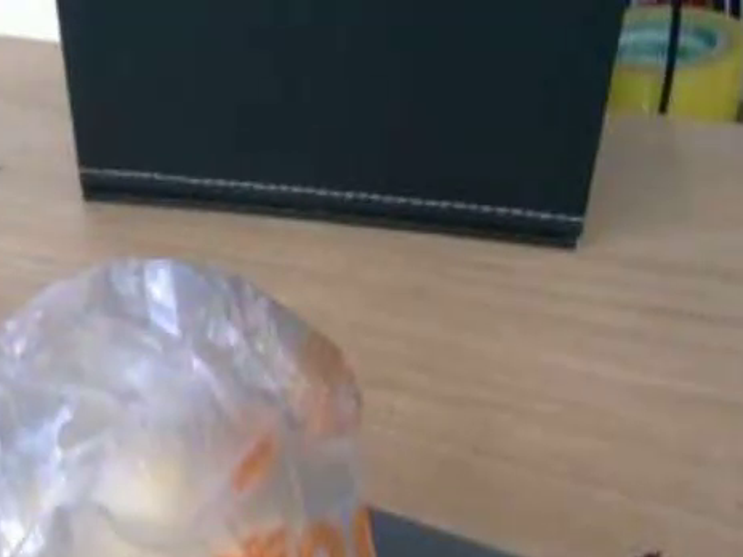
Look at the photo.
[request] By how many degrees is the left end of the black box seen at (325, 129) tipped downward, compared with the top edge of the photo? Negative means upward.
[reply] -4
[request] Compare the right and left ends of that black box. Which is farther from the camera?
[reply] Left.
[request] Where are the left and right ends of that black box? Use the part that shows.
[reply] (62, 109) and (601, 151)
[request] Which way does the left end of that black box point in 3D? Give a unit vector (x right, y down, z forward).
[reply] (-0.99, -0.11, 0.12)
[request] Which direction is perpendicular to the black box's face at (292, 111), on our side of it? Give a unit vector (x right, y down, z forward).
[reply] (-0.15, 0.43, -0.89)
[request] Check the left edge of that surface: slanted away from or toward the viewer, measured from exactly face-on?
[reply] Away.
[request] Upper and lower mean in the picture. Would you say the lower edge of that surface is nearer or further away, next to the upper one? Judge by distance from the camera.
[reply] Further away.
